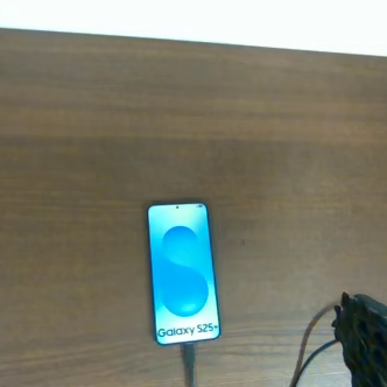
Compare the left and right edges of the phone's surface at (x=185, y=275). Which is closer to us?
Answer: left
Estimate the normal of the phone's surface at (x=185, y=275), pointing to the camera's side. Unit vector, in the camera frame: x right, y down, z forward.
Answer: [0.22, -0.23, -0.95]
